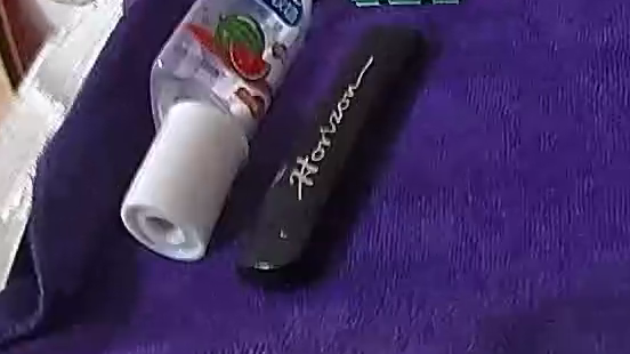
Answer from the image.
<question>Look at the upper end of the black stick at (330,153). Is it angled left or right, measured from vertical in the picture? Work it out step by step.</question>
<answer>Ends: upper (409,26); lower (265,287)
Result: Right.</answer>
